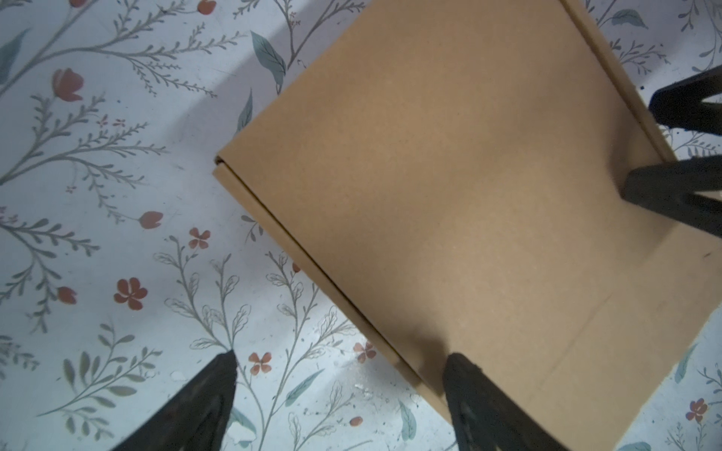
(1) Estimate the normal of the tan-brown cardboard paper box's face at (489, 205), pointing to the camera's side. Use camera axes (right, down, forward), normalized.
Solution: [0.22, 0.03, -0.98]
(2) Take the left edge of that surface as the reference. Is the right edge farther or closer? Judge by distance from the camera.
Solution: farther
